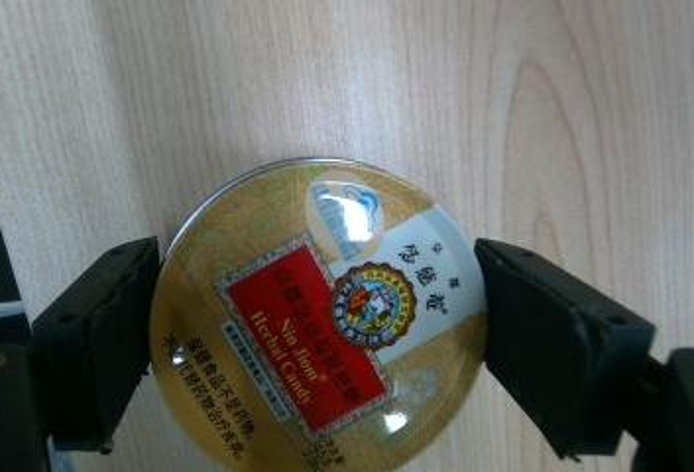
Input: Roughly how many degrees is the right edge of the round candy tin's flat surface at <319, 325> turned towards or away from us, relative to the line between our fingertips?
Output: Away from us by 3°.
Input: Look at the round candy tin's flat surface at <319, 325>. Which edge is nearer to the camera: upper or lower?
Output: The upper edge.
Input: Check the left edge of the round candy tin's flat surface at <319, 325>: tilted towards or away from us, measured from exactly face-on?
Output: Towards us.
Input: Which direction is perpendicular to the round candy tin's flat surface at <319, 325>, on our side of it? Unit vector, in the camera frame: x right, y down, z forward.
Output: [0.23, 0.11, -0.97]
